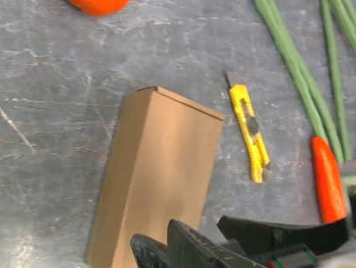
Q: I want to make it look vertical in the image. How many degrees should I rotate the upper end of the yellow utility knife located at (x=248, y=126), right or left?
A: Turn it right by 17 degrees.
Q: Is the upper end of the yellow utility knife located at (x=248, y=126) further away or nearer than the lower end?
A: Nearer.
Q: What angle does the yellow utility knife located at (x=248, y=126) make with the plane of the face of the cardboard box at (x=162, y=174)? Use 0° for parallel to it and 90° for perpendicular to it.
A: 1 degree.
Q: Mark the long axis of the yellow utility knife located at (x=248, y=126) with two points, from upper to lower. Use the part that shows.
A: (x=231, y=70) and (x=265, y=182)
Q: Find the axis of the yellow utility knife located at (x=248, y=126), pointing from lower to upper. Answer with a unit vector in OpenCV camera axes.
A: (-0.34, -0.91, -0.24)
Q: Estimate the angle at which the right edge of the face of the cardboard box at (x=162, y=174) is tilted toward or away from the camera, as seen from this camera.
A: Away by 38 degrees.
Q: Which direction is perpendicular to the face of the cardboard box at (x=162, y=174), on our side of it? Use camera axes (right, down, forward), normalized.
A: (0.64, -0.03, -0.77)
